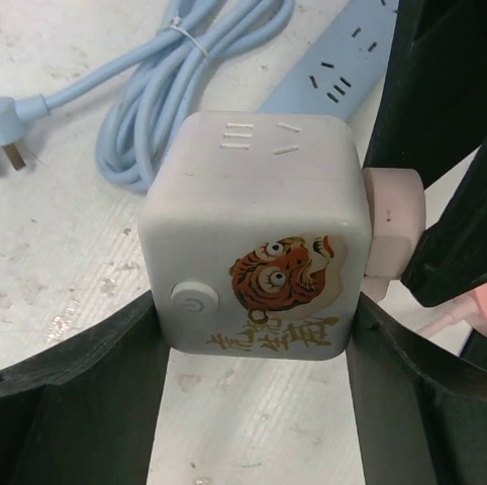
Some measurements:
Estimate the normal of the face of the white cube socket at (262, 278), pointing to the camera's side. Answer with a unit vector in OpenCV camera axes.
[-0.08, 0.59, -0.80]

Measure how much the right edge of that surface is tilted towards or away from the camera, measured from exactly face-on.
Towards the camera by 3°

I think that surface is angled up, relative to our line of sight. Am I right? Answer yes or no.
No

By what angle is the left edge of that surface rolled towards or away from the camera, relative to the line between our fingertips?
Away from the camera by 1°

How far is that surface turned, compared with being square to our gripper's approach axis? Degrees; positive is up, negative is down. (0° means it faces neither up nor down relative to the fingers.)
14

